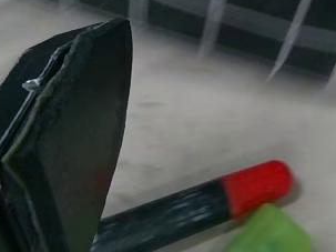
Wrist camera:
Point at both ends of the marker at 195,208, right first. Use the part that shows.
292,175 and 90,242

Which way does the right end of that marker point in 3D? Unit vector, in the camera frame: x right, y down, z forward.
[0.97, -0.23, 0.09]

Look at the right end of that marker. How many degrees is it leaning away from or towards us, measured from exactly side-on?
Away by 7°.

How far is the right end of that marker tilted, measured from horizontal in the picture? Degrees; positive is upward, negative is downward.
18

